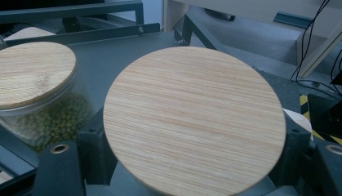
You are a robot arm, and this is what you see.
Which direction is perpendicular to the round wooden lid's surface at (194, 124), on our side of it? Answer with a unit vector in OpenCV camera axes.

(0.01, -0.54, -0.84)

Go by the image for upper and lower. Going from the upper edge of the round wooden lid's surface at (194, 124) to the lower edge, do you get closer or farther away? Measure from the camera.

Closer.

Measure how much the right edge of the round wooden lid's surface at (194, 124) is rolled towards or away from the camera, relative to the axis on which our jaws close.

1° towards.

